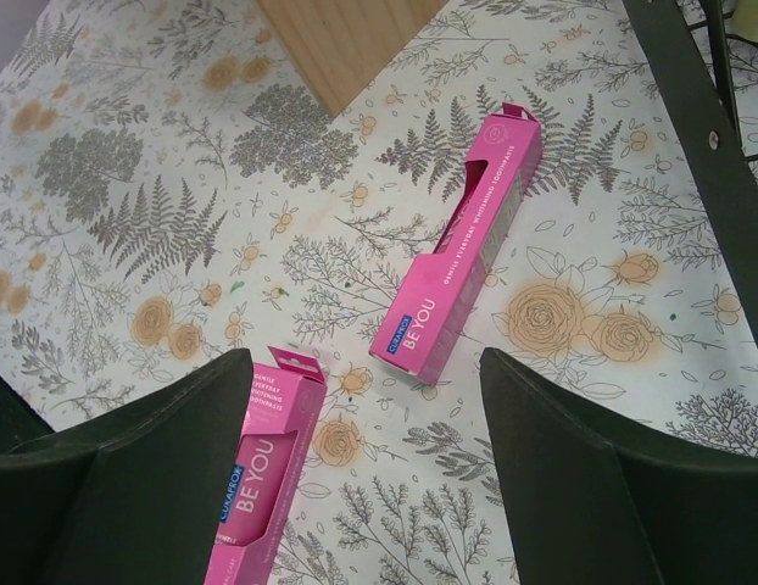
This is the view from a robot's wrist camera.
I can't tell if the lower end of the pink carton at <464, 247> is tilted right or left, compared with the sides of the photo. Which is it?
left
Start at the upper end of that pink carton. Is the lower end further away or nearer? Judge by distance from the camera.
nearer
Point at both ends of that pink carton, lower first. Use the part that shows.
<404, 372> and <529, 110>
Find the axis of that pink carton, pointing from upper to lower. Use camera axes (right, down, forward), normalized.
[-0.44, 0.89, -0.14]
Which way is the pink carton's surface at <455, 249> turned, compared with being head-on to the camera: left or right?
left
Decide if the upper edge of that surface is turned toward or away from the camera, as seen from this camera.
away from the camera
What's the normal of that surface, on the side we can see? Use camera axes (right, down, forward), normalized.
[-0.37, -0.32, -0.87]
